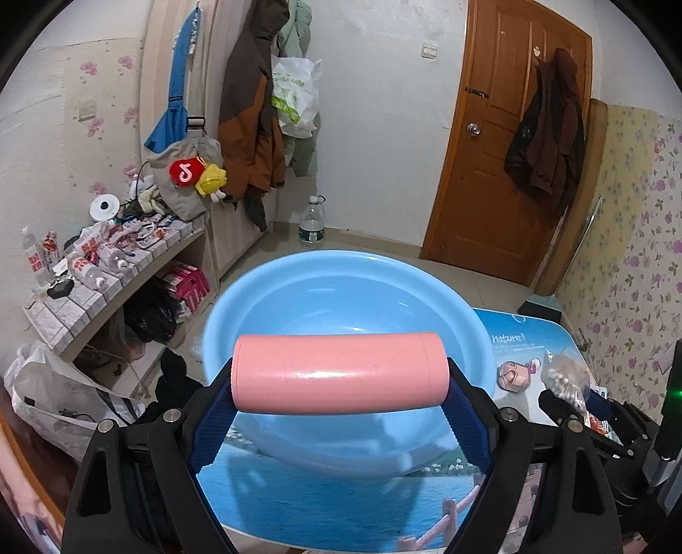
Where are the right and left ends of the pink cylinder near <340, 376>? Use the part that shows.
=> <449, 369> and <230, 373>
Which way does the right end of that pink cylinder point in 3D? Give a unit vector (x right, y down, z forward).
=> [1.00, -0.01, 0.04]
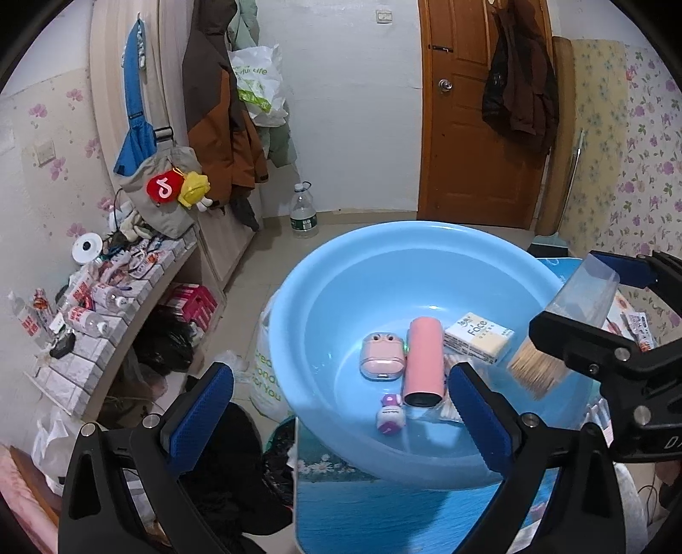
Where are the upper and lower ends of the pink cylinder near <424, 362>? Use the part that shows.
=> <427, 316> and <420, 406>
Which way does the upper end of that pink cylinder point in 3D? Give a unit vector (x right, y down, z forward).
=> [0.25, -0.62, 0.75]
